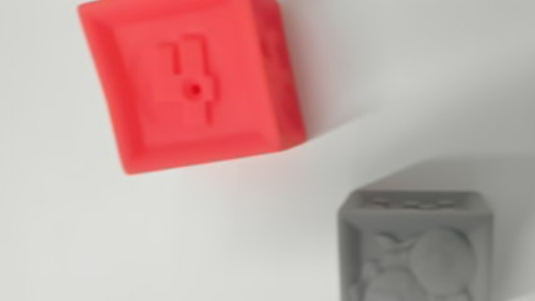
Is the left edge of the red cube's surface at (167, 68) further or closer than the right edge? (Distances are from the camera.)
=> Further.
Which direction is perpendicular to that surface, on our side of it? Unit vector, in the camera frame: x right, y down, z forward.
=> (-0.26, 0.02, -0.97)
